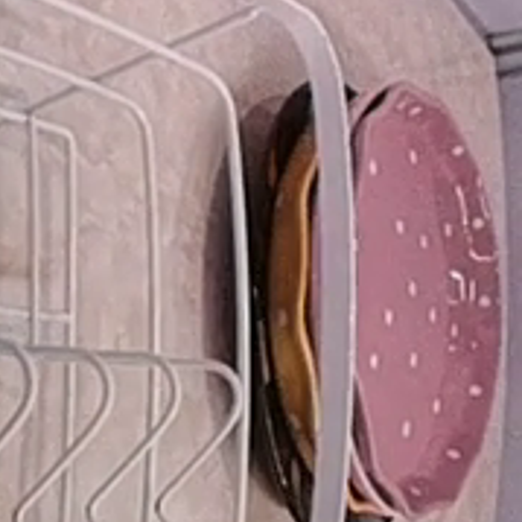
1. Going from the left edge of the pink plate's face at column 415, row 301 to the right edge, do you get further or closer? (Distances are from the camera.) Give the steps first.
Normal (right, down, forward): x=0.84, y=-0.07, z=-0.54
Result: further
